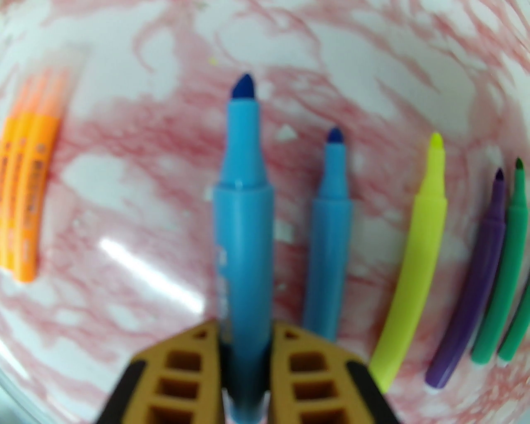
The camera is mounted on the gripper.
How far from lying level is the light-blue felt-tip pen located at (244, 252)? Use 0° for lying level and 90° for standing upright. 5 degrees
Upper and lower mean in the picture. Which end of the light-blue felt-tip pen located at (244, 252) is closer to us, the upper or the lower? upper
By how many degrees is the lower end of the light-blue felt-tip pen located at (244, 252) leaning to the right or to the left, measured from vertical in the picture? 1 degree right
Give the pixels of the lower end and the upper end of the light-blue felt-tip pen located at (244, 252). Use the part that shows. (249, 423) and (241, 73)
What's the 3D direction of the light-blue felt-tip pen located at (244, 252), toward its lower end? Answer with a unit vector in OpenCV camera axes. [0.01, 0.98, 0.19]
